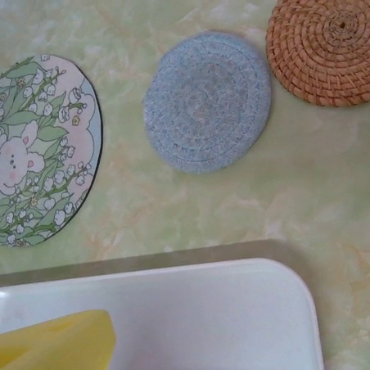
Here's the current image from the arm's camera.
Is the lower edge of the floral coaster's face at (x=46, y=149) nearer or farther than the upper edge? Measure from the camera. nearer
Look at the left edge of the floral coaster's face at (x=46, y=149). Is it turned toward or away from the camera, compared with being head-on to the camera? away
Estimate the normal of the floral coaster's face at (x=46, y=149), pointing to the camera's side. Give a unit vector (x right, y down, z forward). x=-0.52, y=-0.15, z=-0.84
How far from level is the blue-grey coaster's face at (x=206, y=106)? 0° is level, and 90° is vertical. 0°
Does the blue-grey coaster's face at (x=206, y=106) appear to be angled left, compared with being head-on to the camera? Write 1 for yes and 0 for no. 1
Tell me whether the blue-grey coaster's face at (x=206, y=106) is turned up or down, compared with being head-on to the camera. up
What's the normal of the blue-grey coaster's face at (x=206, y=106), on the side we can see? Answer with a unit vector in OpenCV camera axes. x=-0.52, y=-0.16, z=-0.84
